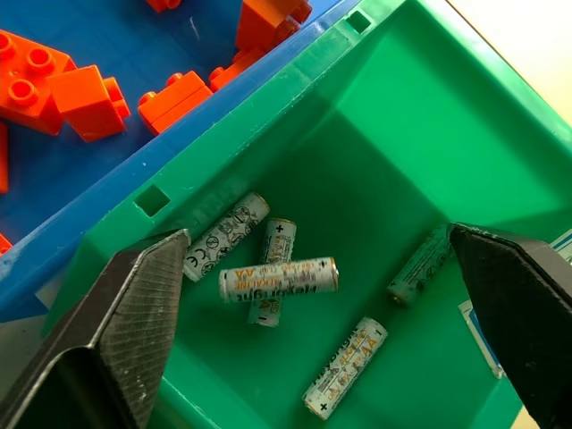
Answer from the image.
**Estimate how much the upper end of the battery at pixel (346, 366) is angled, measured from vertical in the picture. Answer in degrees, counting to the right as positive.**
36

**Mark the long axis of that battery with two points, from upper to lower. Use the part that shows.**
(377, 322) and (312, 412)

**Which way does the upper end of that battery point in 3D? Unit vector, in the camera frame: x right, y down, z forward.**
x=0.65, y=-0.70, z=0.30

